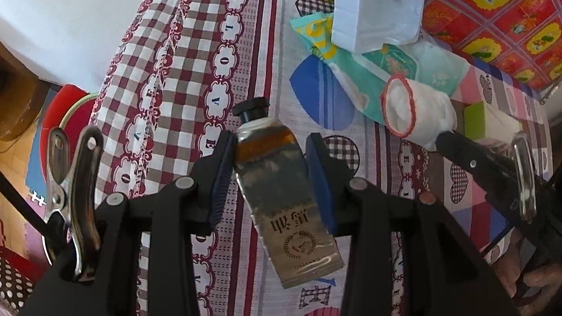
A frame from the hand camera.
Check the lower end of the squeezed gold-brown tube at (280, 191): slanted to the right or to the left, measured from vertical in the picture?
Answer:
Right
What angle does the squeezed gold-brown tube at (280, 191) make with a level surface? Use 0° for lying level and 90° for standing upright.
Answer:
6 degrees
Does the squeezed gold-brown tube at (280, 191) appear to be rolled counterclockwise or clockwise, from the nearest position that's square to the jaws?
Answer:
CCW
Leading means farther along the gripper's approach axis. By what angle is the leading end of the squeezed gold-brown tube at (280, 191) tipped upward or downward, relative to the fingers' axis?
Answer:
Up by 46 degrees
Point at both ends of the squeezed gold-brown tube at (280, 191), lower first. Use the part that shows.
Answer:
(313, 280) and (249, 98)
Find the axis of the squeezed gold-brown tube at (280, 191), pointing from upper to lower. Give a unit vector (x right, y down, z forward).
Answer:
[0.33, 0.94, -0.13]
